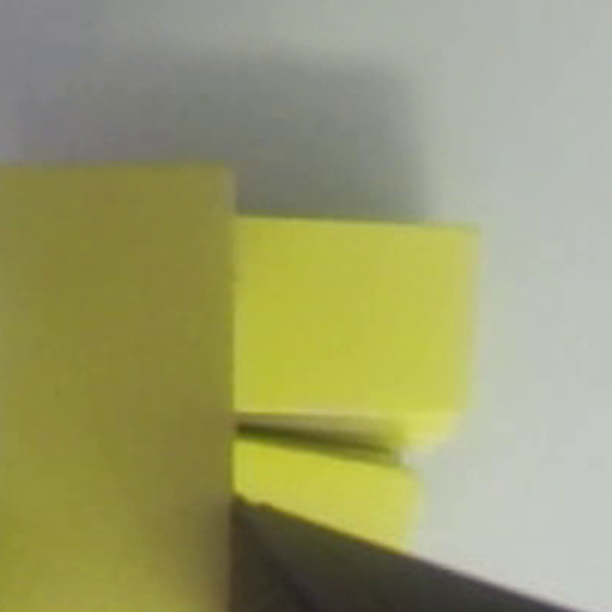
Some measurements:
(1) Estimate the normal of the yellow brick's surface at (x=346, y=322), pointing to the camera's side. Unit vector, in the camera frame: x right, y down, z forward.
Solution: x=0.17, y=0.01, z=-0.99
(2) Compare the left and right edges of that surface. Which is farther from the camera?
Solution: right
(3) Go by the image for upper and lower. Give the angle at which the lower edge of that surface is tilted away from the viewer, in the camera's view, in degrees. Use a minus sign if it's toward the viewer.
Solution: 1
